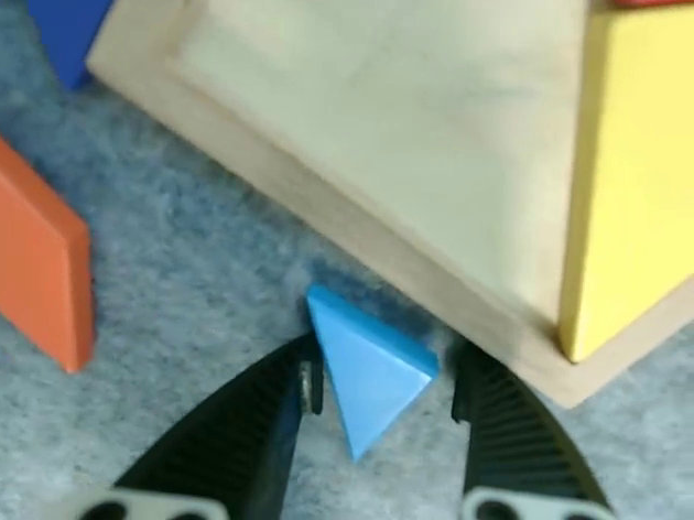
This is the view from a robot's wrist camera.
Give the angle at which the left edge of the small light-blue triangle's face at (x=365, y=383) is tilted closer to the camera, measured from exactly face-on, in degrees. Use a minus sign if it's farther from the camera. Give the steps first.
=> Normal (right, down, forward): (-0.07, 0.39, -0.92)
Result: -3
